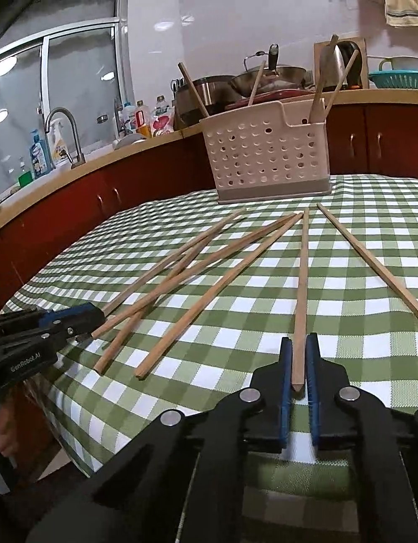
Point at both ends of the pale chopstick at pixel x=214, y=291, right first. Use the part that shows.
x=301, y=213 and x=134, y=374
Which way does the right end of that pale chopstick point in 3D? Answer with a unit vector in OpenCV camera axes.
(0.64, -0.54, 0.55)
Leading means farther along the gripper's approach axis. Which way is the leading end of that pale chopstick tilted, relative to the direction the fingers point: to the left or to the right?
to the right
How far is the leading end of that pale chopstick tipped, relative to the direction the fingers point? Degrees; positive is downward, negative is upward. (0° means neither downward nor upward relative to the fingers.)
-23
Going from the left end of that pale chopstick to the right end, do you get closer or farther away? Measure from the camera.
farther away
